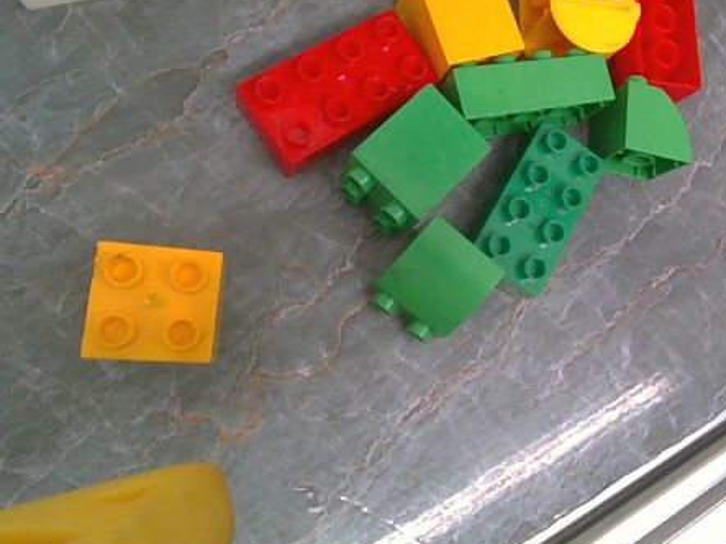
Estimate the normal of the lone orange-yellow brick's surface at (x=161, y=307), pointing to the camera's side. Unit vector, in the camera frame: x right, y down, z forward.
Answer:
x=0.13, y=-0.09, z=-0.99
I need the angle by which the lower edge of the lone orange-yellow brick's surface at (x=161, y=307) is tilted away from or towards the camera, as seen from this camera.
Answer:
2° towards
